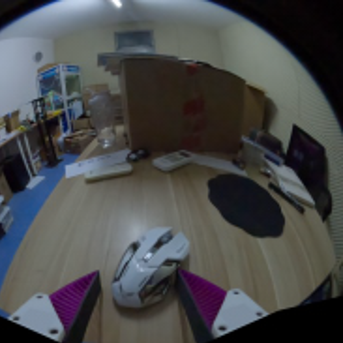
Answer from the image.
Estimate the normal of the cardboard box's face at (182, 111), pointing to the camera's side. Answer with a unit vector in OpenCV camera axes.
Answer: [0.25, 0.49, -0.84]
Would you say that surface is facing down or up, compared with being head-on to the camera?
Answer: Down
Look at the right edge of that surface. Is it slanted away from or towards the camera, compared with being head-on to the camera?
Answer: Away from the camera
